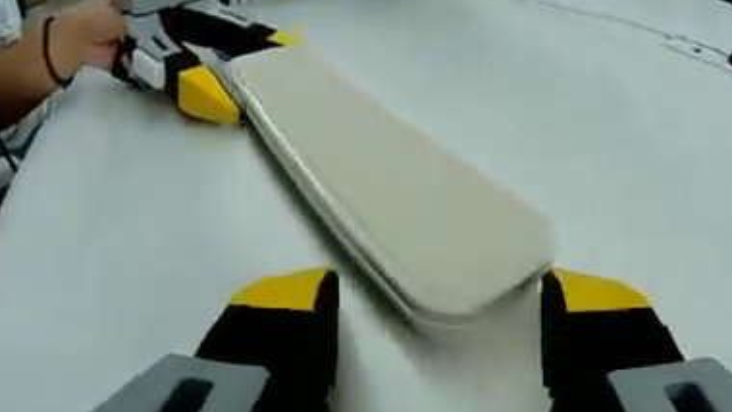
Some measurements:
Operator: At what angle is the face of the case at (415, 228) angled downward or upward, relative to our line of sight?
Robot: 42° upward
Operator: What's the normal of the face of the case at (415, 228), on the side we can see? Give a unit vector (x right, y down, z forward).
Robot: x=-0.17, y=-0.71, z=-0.68
